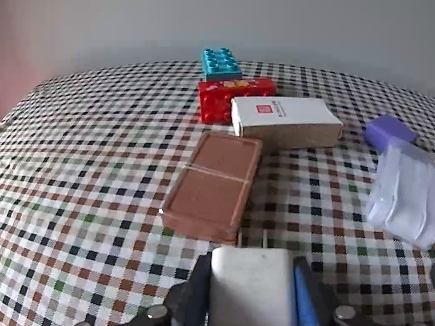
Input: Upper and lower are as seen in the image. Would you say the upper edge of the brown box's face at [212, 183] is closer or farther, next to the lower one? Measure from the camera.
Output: Farther
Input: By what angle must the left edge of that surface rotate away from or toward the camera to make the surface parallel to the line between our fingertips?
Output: Turn it away from the camera by 2 deg
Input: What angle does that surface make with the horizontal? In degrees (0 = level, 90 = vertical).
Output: 2 deg
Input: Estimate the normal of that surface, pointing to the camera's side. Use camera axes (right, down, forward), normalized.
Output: (-0.05, -0.70, -0.71)
